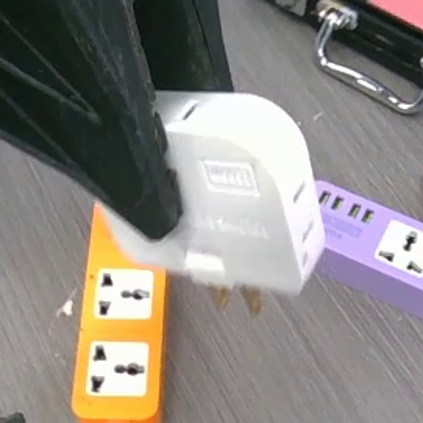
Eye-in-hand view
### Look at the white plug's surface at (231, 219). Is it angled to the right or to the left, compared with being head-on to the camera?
left

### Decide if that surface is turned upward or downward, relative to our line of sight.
down

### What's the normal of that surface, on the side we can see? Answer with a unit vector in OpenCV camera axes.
(-0.46, 0.63, -0.63)

